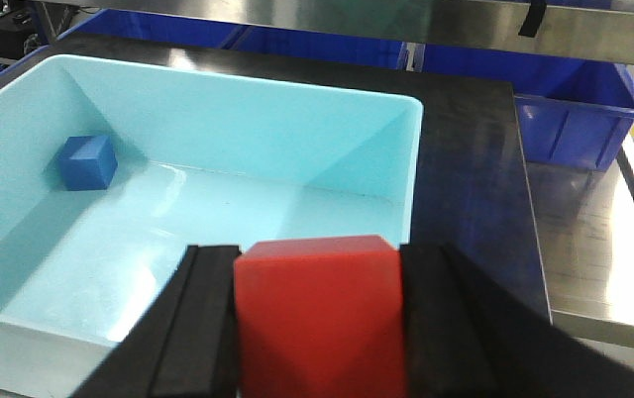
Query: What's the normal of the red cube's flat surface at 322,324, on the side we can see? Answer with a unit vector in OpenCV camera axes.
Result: x=0.08, y=0.19, z=-0.98
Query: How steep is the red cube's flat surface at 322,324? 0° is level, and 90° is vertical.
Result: 59°
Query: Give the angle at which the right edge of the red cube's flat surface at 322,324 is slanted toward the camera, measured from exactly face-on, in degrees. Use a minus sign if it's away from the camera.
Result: -5
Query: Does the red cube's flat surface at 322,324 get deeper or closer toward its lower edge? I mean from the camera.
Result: Deeper
